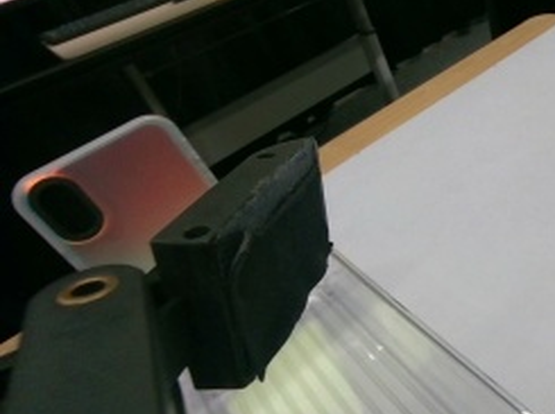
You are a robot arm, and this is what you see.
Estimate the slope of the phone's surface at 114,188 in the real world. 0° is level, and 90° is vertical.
78 degrees
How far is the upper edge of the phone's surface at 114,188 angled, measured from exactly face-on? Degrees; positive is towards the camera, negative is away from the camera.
2
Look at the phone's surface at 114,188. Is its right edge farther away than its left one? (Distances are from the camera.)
Yes
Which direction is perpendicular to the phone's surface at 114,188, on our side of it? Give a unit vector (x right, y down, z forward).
(0.39, 0.06, -0.92)
